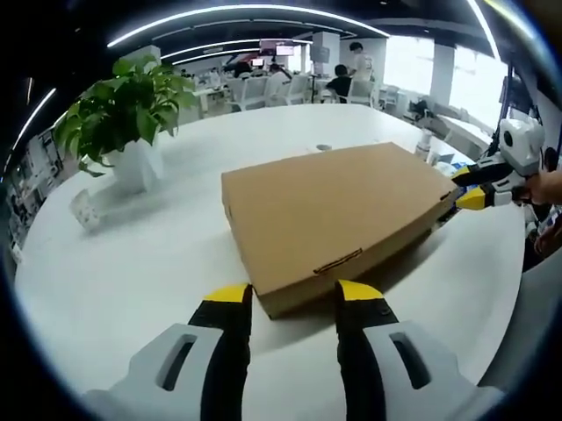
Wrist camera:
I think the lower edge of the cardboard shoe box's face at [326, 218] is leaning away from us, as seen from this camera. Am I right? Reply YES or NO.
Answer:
NO
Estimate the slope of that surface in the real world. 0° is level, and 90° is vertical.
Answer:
1 degree
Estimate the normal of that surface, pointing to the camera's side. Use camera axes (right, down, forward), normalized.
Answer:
[-0.05, -0.72, -0.69]
